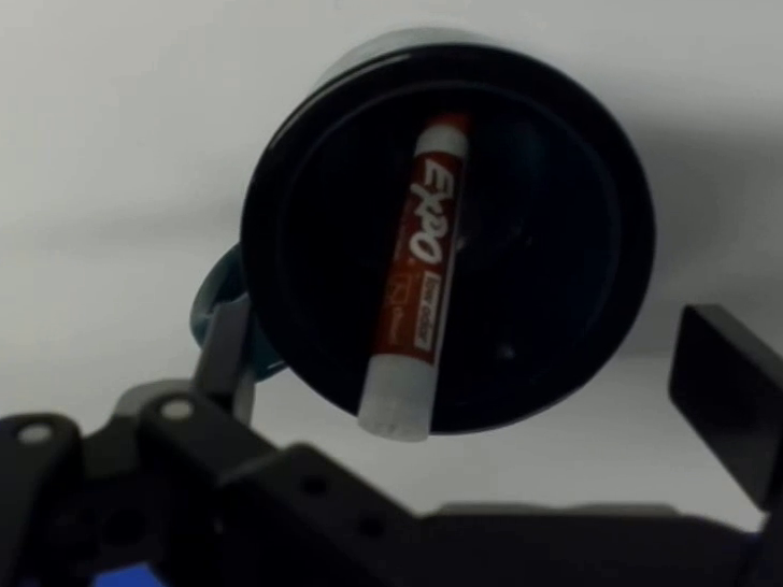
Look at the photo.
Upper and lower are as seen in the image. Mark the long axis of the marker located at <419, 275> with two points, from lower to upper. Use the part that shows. <392, 439> and <447, 113>
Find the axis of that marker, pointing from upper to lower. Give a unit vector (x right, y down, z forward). [-0.17, 0.90, -0.40]
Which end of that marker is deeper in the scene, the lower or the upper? Upper
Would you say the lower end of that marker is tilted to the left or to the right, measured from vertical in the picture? Left
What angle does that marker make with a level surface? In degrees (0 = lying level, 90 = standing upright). 48°
